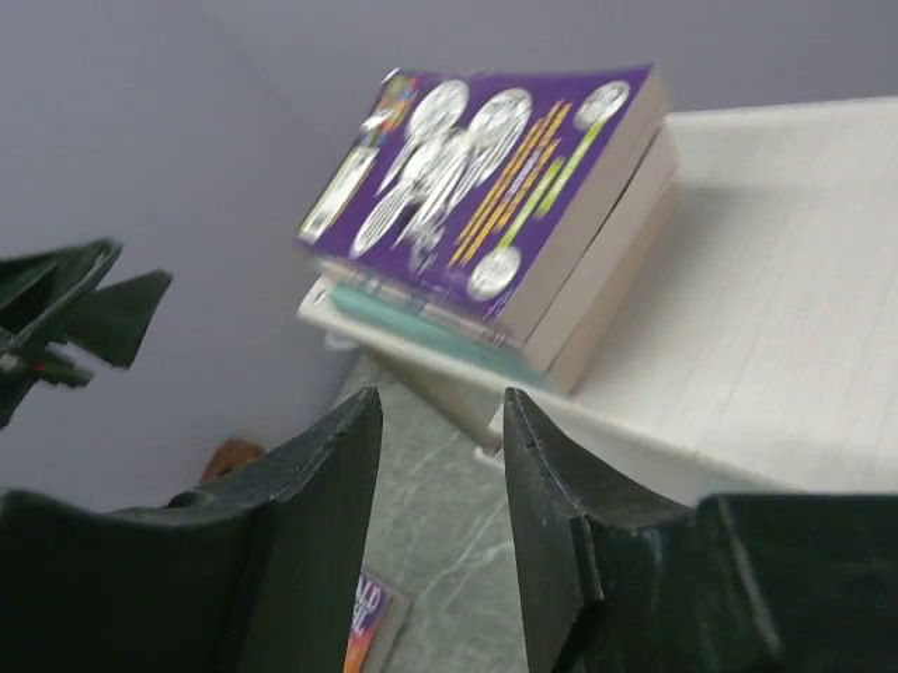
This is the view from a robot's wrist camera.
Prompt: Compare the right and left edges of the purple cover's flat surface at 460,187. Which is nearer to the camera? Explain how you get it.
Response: Normal (right, down, forward): (-0.58, -0.43, -0.69)
Result: The right edge.

